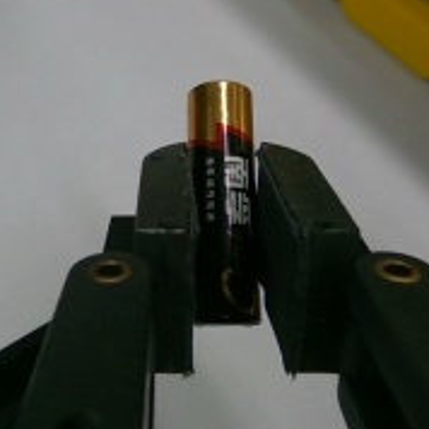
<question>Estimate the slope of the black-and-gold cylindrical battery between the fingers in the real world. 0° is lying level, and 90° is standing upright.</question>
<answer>21°</answer>
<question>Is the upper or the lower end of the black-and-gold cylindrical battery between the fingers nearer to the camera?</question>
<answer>lower</answer>
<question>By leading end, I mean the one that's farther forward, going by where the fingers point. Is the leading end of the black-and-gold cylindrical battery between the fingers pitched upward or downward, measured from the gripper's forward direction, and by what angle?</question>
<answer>up by 58°</answer>
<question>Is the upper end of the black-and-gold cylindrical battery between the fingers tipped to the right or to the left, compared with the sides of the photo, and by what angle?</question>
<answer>left by 2°</answer>
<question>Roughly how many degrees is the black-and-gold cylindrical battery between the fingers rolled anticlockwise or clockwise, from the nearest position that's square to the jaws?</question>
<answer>anticlockwise by 1°</answer>
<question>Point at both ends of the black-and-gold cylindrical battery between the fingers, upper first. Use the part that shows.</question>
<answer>(219,82) and (228,324)</answer>
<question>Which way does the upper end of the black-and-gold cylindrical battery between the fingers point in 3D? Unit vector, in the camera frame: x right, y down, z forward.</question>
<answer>(-0.03, -0.99, 0.14)</answer>
